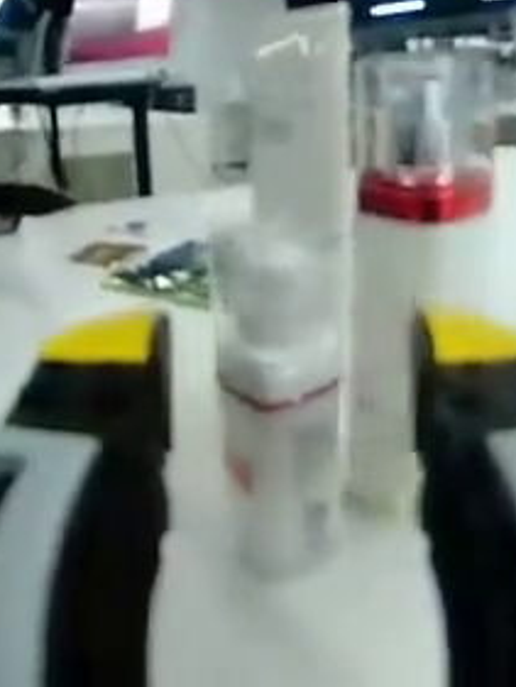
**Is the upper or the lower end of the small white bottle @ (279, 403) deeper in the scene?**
The lower end.

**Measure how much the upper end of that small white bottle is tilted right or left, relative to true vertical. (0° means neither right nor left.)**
1 degree left.

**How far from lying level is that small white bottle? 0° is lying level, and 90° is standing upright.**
82 degrees.

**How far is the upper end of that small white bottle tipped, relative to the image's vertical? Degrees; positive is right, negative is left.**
-4

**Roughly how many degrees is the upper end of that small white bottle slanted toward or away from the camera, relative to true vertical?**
8 degrees away from the camera.

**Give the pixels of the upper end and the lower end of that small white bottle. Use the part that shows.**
(269, 227) and (293, 575)

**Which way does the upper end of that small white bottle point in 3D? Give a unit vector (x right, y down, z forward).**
x=-0.06, y=-0.93, z=-0.36

